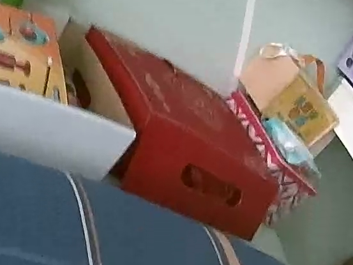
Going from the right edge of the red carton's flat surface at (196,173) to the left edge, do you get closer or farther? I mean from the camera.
closer
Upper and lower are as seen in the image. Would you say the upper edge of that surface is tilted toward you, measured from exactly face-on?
yes
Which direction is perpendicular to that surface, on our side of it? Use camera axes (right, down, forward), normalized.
[0.59, 0.32, -0.74]
